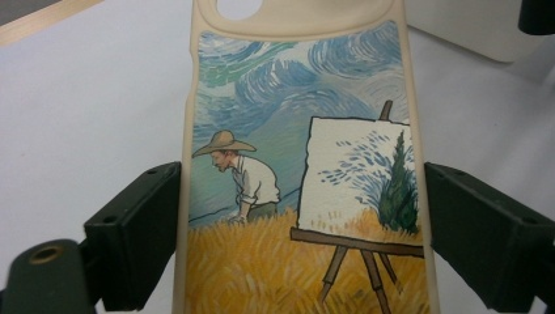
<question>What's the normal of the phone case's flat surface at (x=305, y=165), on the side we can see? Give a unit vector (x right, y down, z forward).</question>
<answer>(-0.02, -0.22, -0.97)</answer>
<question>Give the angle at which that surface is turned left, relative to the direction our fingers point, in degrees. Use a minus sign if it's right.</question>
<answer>2</answer>
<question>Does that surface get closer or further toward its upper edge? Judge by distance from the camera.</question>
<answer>Further.</answer>
